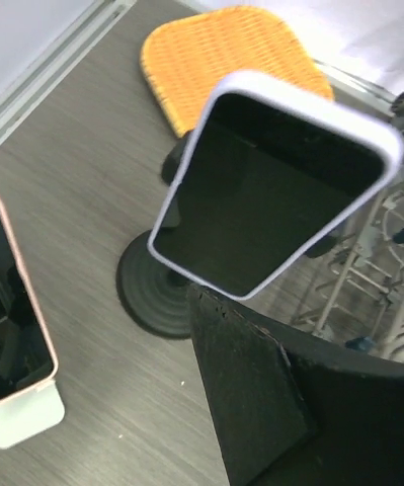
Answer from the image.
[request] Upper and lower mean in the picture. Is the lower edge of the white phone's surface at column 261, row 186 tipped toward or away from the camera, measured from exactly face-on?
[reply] Away from the camera.
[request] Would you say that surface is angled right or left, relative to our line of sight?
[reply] Left.
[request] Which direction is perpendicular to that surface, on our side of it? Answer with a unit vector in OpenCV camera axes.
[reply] (-0.38, 0.74, -0.55)
